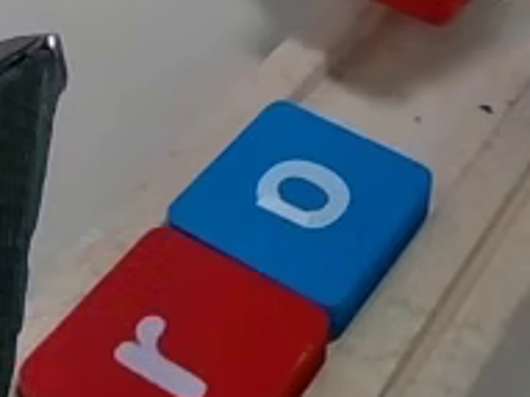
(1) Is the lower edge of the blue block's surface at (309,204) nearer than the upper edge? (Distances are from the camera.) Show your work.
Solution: Normal (right, down, forward): (0.01, -0.64, -0.77)
Result: Yes.
